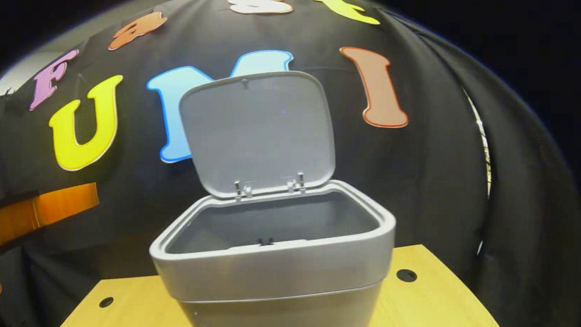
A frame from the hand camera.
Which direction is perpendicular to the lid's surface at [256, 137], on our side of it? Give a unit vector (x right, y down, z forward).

[0.10, 0.17, -0.98]

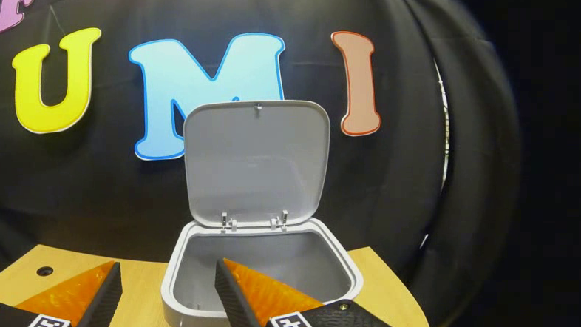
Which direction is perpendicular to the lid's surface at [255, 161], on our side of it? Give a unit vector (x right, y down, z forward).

[0.28, 0.33, -0.90]

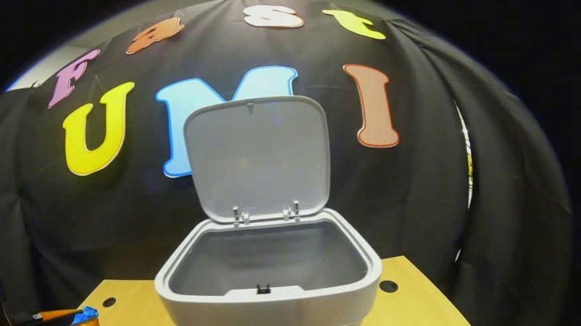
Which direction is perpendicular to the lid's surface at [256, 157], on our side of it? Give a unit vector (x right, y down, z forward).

[0.12, 0.14, -0.98]

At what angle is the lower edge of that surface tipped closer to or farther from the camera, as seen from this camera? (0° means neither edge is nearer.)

farther by 6°

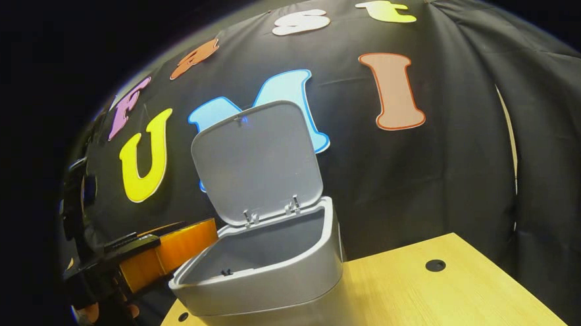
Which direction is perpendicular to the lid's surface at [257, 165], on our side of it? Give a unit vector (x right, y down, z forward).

[-0.15, 0.13, -0.98]

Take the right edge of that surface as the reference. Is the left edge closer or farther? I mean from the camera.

farther

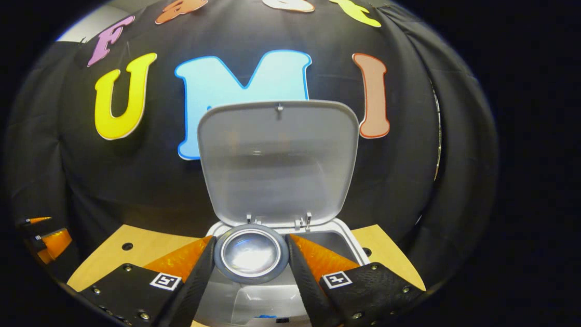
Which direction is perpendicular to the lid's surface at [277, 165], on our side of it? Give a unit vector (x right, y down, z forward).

[0.16, 0.39, -0.91]

